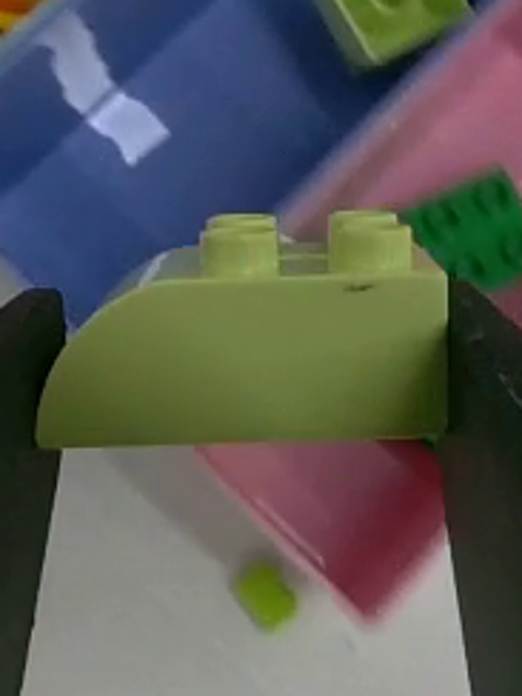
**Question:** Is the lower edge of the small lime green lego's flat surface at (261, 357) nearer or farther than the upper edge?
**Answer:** farther

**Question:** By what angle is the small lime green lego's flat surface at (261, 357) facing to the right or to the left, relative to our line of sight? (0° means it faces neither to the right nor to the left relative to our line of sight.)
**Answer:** right by 1 deg

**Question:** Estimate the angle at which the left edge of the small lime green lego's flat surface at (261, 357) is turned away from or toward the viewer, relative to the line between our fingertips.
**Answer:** toward by 3 deg

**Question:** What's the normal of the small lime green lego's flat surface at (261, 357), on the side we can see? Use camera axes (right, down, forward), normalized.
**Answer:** (0.02, 0.26, -0.97)

